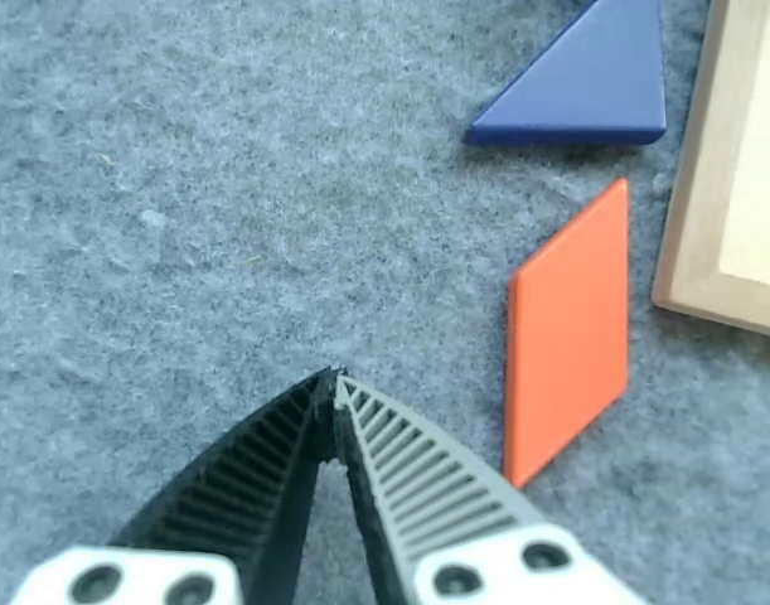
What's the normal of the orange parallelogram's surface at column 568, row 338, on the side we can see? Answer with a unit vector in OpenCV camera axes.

x=0.06, y=-0.07, z=-1.00

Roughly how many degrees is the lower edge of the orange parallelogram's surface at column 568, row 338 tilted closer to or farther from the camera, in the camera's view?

1 deg closer

